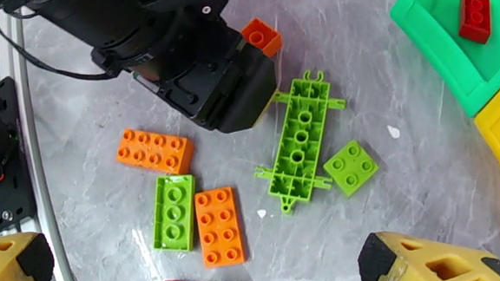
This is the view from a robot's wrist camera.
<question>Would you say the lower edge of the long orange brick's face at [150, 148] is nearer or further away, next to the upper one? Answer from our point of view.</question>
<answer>Nearer</answer>
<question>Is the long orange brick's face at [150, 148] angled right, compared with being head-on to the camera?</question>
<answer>No</answer>
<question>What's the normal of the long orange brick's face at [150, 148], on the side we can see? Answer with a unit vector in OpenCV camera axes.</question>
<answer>[-0.17, -0.32, -0.93]</answer>
